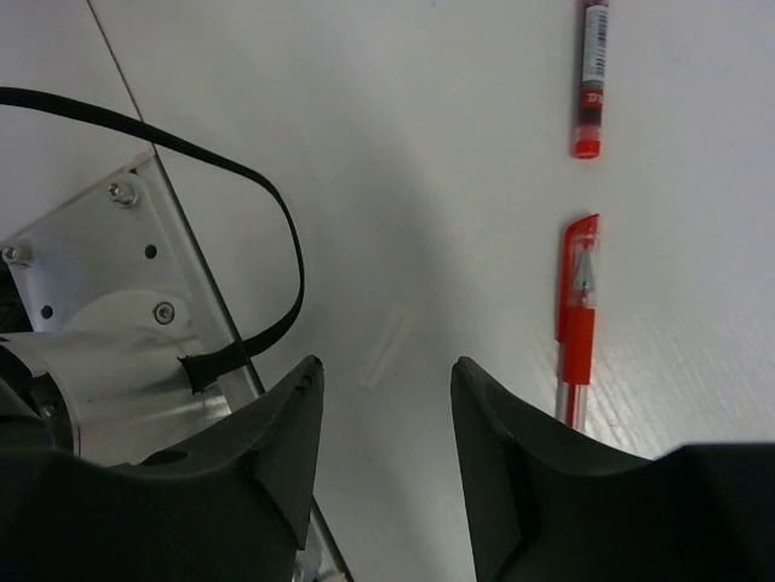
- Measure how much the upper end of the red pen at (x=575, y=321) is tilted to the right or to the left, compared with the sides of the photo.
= 3° right
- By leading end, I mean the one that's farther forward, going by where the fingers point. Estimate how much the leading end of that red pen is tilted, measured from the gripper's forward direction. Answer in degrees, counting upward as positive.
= 39
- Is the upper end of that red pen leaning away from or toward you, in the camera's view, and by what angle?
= 1° away
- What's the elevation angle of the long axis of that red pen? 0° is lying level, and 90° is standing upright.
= 1°
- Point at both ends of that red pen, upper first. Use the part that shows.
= (x=580, y=215) and (x=570, y=429)
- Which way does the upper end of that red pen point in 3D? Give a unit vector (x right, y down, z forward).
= x=0.06, y=-1.00, z=0.05
